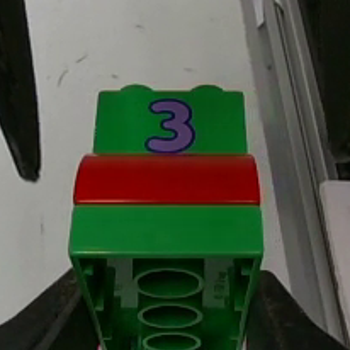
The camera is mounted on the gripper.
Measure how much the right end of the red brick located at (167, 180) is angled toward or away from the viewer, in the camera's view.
Toward the viewer by 2 degrees.
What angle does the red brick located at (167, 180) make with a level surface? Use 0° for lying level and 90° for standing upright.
12 degrees.
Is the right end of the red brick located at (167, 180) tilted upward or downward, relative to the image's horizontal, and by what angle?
Downward by 1 degree.
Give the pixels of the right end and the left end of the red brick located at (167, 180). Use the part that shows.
(259, 182) and (73, 177)
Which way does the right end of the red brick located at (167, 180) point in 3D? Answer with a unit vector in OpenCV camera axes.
x=1.00, y=0.02, z=-0.03
